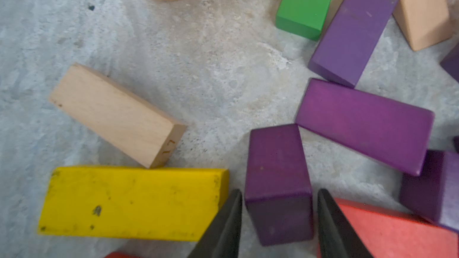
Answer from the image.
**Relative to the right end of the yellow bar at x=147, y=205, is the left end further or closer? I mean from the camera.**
Further

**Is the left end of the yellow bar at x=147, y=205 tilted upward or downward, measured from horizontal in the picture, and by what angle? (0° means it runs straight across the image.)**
Up by 3 deg

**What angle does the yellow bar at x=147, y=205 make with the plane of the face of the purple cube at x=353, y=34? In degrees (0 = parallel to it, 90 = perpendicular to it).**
1 deg

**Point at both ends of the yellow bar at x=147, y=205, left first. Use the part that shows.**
x=39, y=199 and x=225, y=209

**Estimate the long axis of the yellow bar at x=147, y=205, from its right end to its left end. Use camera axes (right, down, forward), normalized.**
(-0.96, -0.06, 0.28)

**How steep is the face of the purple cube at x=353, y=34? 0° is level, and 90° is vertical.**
2 deg

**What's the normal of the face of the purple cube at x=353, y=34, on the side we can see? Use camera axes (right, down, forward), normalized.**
(-0.26, -0.01, -0.97)

